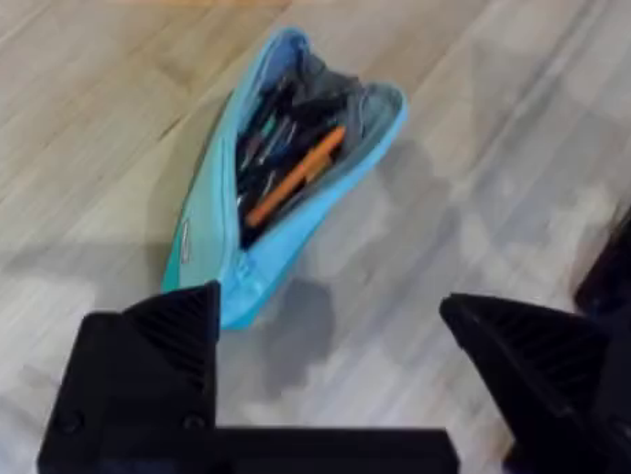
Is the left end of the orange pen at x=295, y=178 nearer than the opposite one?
yes
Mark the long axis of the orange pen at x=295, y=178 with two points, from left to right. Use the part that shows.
x=248, y=225 and x=345, y=128
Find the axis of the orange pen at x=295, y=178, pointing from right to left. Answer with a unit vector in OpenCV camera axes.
(-0.63, 0.67, -0.39)
